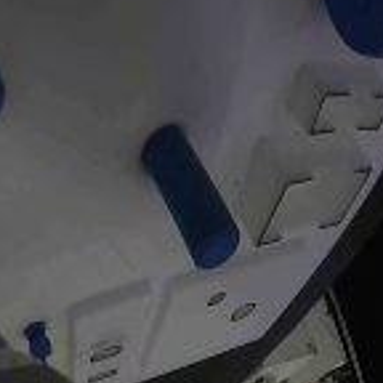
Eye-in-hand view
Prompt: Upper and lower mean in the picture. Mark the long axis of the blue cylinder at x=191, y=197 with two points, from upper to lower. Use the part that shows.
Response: x=155, y=135 and x=223, y=262

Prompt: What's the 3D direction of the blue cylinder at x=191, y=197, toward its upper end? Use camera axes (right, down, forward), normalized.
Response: (-0.50, -0.75, 0.45)

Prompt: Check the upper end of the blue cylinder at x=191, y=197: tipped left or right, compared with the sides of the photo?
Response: Left

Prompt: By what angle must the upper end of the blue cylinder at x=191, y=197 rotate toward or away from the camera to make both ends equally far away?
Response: Turn it toward the camera by 26°

